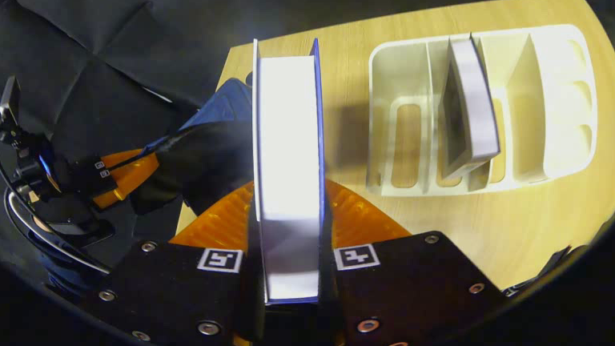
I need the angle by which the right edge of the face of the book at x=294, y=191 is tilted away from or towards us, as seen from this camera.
Away from us by 2°.
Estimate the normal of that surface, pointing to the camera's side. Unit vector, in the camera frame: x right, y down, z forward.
(0.08, 0.06, -0.99)
